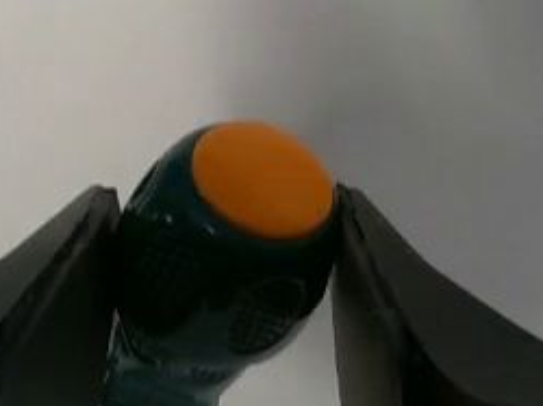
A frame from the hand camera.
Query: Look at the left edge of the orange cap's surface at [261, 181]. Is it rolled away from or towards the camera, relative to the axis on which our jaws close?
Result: Towards the camera
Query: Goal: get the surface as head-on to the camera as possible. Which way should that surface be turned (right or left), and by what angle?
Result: Turn it 19 degrees left
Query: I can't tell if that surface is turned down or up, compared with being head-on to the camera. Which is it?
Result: Up
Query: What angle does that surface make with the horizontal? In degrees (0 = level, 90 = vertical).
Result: 77 degrees
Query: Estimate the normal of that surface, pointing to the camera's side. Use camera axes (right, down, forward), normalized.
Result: [0.28, -0.54, -0.79]
